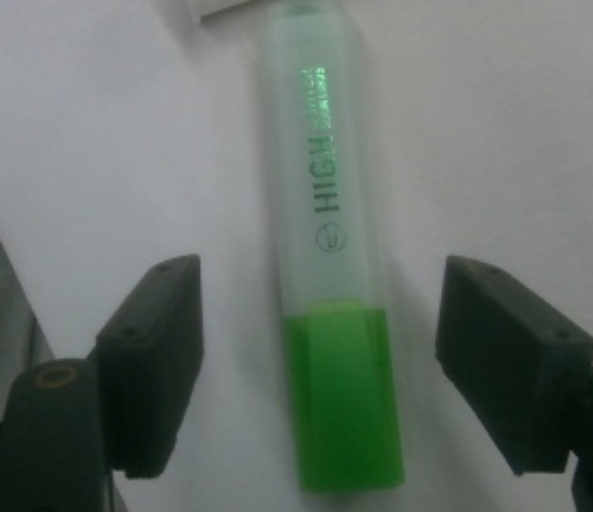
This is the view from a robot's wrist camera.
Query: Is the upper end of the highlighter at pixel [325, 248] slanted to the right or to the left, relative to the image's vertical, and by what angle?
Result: left by 6°
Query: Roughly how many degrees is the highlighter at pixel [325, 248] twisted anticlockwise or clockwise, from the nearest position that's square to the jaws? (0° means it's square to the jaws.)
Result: anticlockwise by 6°
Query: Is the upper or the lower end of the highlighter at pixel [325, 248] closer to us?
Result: lower
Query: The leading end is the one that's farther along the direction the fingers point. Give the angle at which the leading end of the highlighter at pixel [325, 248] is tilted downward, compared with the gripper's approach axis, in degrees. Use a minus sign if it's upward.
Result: -63
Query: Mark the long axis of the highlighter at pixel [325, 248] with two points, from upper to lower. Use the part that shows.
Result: [297, 1] and [352, 493]
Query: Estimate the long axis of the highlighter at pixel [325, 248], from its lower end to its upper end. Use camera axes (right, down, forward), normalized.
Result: [-0.10, -0.98, 0.15]
